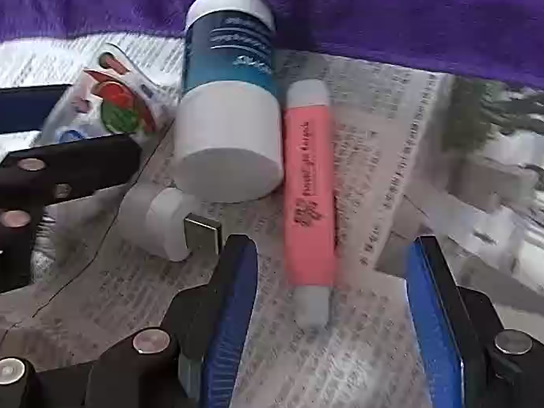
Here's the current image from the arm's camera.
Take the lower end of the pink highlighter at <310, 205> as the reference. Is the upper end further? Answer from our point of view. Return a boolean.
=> True
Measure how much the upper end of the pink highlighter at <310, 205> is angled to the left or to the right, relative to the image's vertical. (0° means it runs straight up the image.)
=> 1 degree left
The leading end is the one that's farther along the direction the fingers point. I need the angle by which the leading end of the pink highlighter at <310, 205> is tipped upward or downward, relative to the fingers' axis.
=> 41 degrees up
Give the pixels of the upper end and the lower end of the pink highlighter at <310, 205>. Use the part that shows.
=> <308, 80> and <313, 329>
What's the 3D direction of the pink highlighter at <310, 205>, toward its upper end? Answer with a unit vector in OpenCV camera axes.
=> [0.02, -0.91, 0.42]
